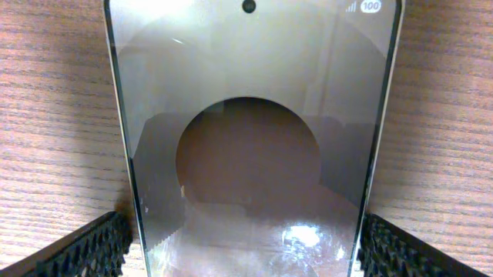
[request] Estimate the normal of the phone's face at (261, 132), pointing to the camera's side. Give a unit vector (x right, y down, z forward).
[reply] [-0.02, 0.34, -0.94]
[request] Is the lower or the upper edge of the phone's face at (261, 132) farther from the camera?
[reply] lower
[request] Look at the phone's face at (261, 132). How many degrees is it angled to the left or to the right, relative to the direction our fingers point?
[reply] left by 1°
